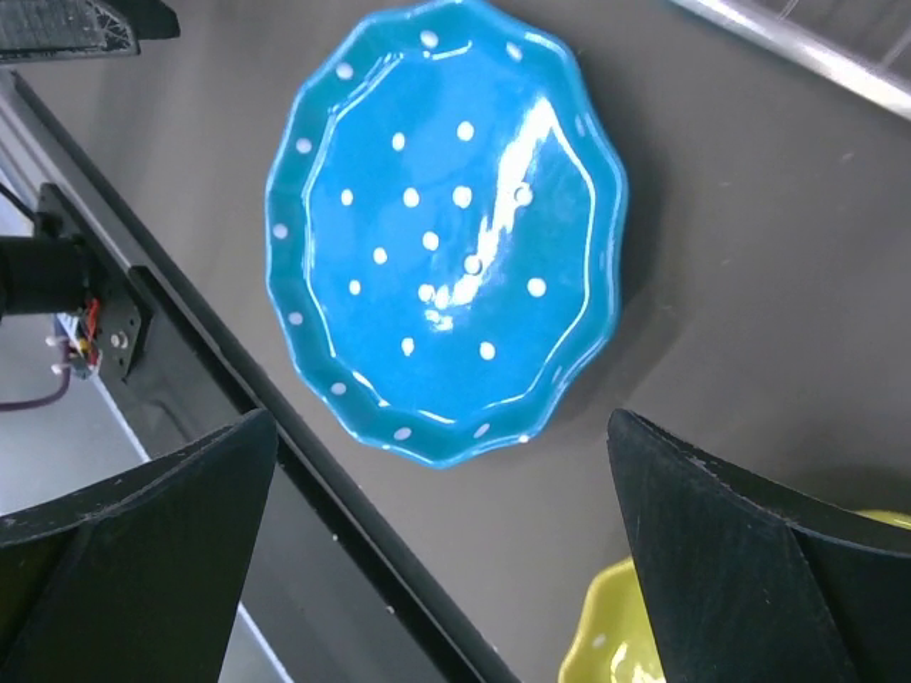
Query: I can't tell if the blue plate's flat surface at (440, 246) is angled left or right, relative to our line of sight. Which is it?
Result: left
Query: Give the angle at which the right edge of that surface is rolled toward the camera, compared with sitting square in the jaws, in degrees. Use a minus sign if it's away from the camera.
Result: 36
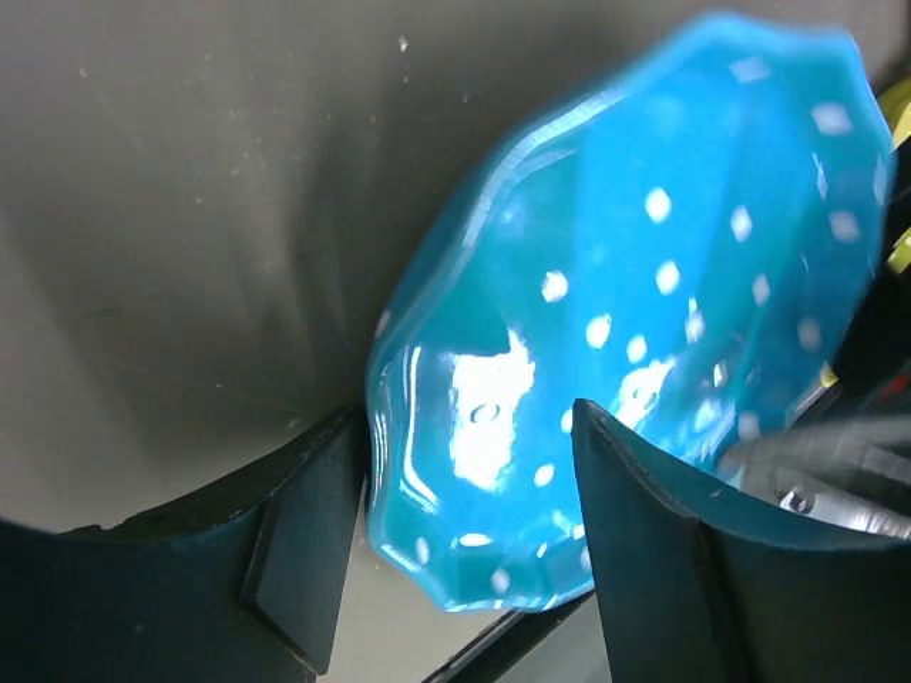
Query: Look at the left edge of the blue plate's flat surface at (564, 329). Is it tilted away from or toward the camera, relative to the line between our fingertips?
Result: toward
